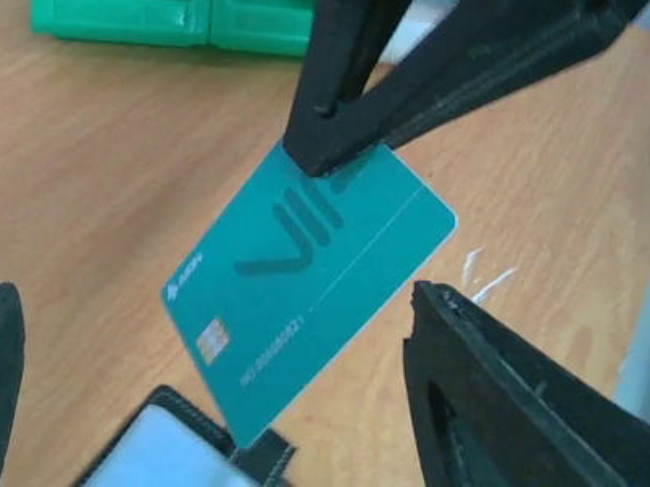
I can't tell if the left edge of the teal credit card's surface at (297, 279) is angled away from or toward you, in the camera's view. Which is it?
away
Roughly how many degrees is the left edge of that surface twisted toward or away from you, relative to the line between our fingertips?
43° away
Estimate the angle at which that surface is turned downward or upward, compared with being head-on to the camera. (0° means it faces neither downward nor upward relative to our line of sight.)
1° up
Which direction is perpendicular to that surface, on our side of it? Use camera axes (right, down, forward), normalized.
(-0.56, -0.06, -0.83)
